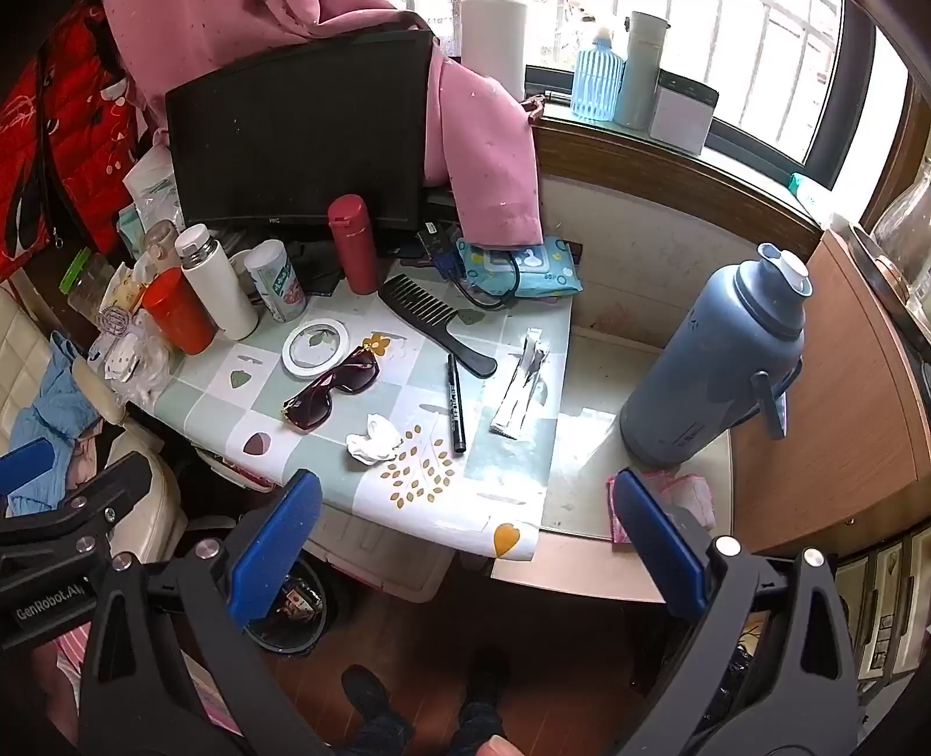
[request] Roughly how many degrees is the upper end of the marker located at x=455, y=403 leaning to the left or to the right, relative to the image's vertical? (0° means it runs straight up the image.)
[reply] 5° to the left
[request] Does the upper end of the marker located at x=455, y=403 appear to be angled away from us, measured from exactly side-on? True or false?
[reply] true
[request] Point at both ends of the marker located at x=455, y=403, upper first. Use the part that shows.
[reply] x=450, y=353 and x=460, y=453
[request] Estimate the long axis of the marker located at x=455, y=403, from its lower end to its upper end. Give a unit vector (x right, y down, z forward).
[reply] (-0.09, -0.85, 0.52)
